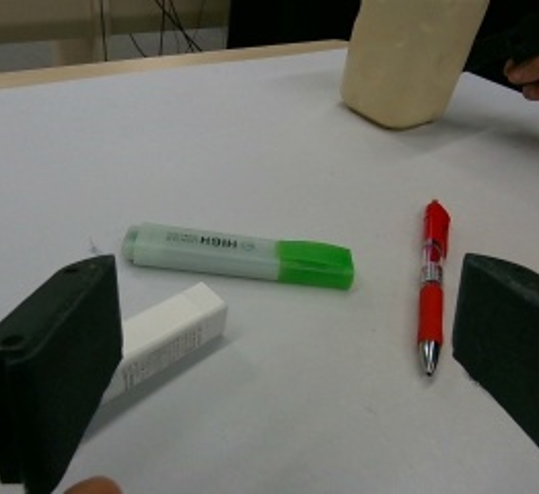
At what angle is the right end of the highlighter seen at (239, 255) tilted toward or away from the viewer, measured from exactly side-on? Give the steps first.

Ends: right (354, 269); left (123, 242)
Axis, left to right (right, down, forward): (0.99, 0.12, 0.09)
Result: 1 degree away from the viewer

